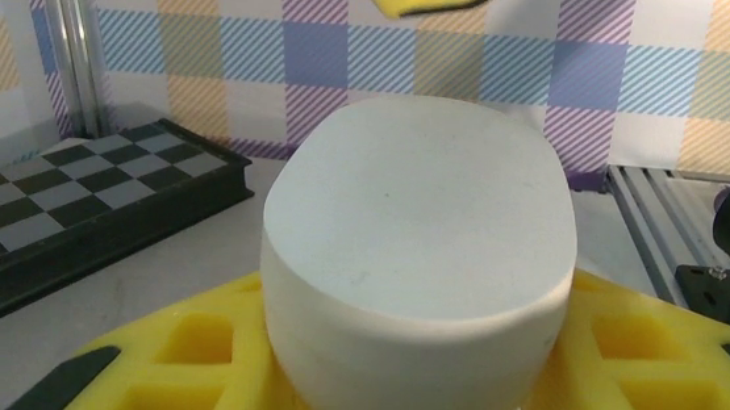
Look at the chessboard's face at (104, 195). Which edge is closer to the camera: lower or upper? the lower edge
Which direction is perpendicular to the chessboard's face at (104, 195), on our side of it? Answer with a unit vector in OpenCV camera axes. (0.01, -0.85, -0.53)
